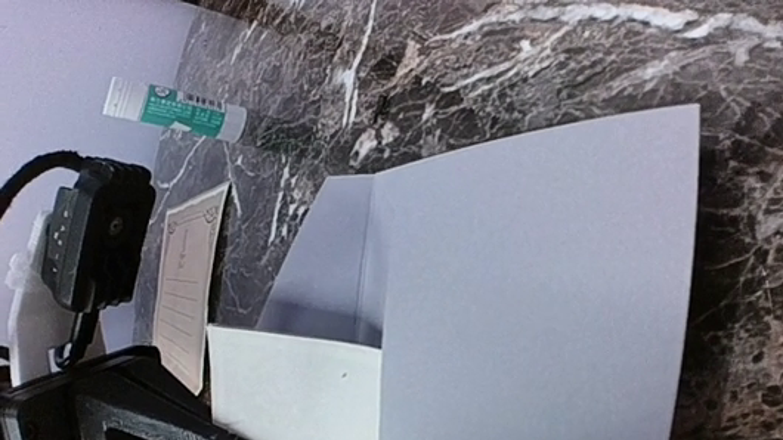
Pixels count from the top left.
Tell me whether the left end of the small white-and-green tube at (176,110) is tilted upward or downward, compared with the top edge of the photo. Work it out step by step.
Ends: left (107,96); right (245,126)
Result: Up.
